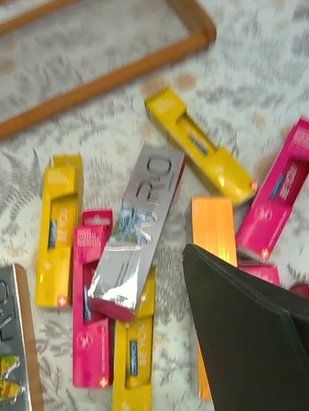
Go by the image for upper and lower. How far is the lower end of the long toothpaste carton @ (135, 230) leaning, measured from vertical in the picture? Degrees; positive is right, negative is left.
-22
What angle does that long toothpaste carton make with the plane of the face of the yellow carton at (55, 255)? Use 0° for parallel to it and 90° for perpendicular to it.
14 degrees
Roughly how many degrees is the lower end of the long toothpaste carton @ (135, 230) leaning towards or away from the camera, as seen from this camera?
31 degrees towards
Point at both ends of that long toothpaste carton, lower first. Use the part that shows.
(102, 314) and (168, 147)
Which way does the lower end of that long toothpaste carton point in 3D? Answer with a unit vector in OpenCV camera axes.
[-0.29, 0.78, -0.55]
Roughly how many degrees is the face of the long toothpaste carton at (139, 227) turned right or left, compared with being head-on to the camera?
1 degree right
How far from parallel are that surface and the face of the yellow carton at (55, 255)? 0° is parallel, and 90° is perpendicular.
14 degrees
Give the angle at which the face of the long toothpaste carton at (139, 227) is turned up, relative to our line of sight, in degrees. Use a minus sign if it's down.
30
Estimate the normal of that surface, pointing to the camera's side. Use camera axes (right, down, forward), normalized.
[0.05, -0.56, -0.83]
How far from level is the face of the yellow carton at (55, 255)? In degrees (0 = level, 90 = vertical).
3 degrees
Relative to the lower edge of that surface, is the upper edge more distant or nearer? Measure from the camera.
More distant
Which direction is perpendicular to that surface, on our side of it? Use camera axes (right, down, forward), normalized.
[0.00, -0.35, -0.94]
